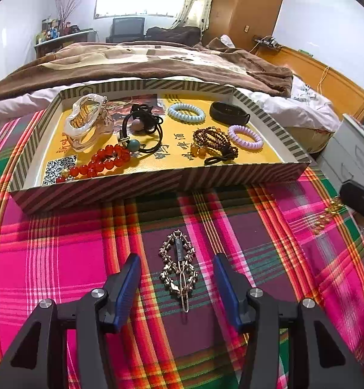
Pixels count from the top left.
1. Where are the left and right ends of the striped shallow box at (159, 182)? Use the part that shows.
(13, 207) and (308, 171)
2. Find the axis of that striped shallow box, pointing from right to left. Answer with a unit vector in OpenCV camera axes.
[-0.95, 0.13, -0.29]
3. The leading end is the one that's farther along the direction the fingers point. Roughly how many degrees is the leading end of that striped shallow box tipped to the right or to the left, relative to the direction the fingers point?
74° right
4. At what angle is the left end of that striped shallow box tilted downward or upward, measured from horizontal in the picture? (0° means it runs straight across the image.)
7° down
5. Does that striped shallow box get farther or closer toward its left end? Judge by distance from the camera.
closer
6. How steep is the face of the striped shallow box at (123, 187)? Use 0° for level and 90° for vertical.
86°
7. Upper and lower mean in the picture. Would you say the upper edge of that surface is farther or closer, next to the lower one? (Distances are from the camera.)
closer
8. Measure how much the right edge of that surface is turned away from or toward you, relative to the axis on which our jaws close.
14° away
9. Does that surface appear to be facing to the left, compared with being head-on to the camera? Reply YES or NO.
NO
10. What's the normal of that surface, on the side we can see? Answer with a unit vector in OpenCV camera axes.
[0.25, 0.83, -0.49]
